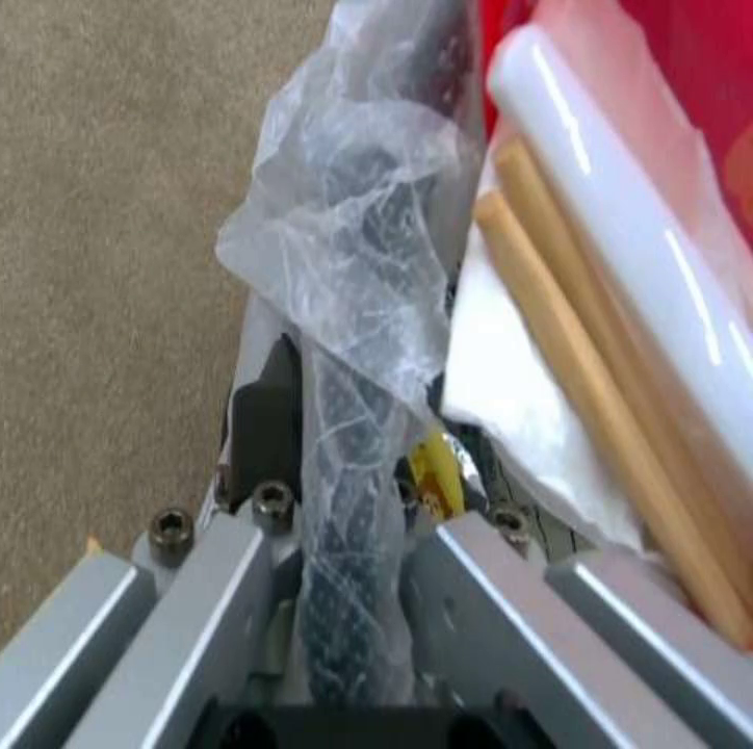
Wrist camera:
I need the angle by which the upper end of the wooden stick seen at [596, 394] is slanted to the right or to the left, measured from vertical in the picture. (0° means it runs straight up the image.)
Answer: left by 30 degrees
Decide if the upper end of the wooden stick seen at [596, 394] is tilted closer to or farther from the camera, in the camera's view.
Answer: closer
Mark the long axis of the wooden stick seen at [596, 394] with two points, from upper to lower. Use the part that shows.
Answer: [482, 197] and [744, 647]
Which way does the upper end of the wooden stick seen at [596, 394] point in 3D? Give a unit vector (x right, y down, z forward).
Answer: (-0.59, -0.81, -0.07)
